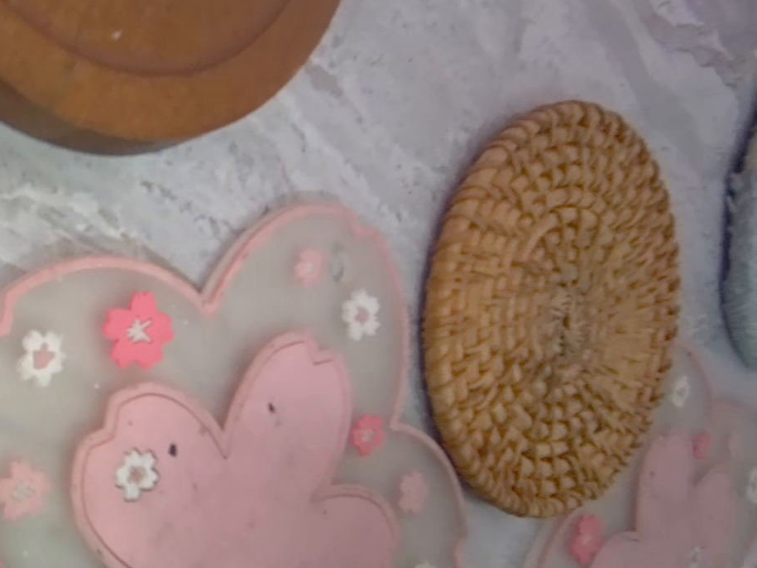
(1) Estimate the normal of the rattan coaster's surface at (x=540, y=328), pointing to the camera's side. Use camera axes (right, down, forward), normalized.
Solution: (0.82, 0.01, -0.57)
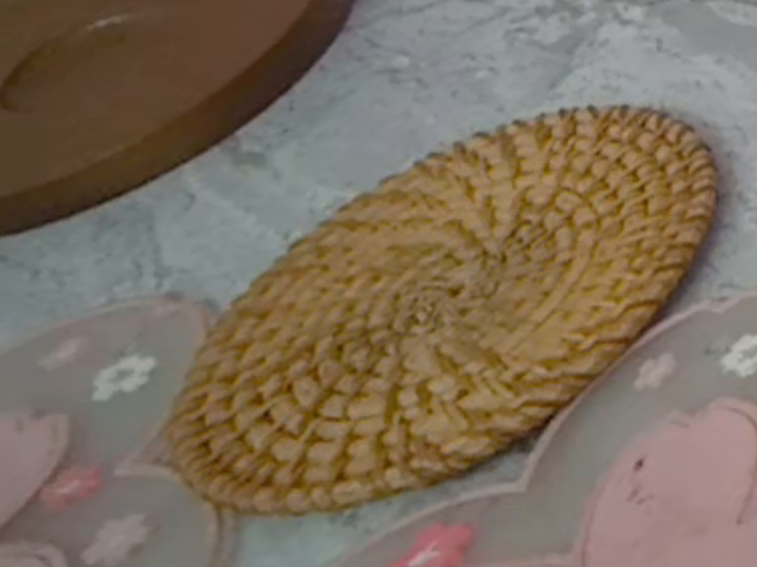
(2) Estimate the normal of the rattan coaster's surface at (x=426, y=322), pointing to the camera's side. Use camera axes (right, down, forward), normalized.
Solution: (-0.56, -0.64, -0.52)
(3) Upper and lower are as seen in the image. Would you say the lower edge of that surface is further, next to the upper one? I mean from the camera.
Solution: nope
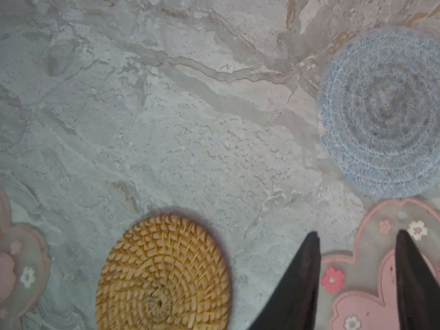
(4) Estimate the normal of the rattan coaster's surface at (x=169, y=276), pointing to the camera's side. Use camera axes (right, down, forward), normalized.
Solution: (-0.60, 0.07, -0.80)
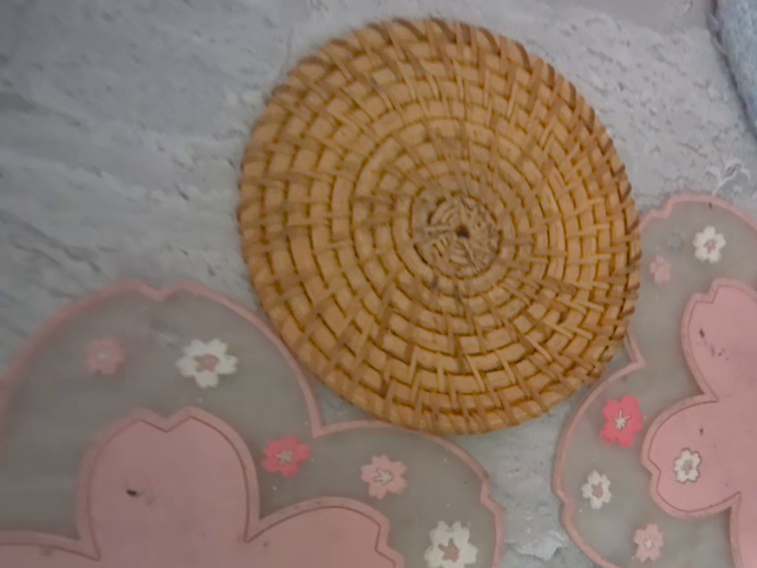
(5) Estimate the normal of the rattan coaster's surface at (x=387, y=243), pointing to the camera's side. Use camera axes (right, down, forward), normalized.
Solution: (-0.07, -0.29, -0.95)
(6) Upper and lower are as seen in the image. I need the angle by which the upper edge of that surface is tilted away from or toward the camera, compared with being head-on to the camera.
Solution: away by 21°
